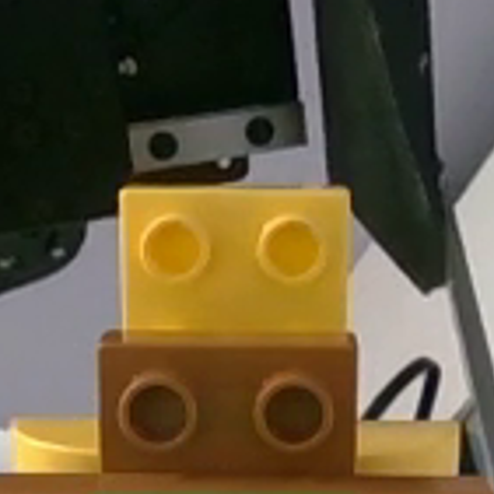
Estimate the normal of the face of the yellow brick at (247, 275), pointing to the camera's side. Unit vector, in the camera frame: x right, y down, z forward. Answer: [-0.09, -0.55, -0.83]
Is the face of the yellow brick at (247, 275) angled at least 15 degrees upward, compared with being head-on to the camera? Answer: Yes.
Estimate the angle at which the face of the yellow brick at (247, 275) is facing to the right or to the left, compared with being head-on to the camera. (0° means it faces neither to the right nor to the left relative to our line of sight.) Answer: 6 degrees to the left.
